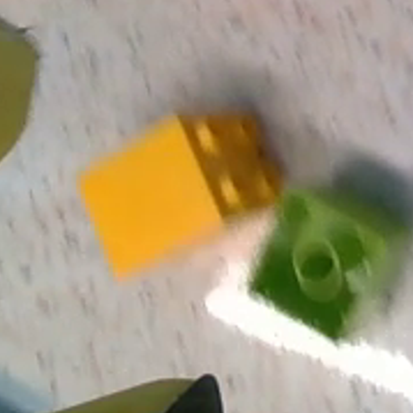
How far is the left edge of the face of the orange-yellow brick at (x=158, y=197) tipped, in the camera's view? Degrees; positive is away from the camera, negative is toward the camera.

37

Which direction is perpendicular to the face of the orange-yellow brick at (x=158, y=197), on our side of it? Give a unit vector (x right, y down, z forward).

(-0.56, 0.12, -0.82)

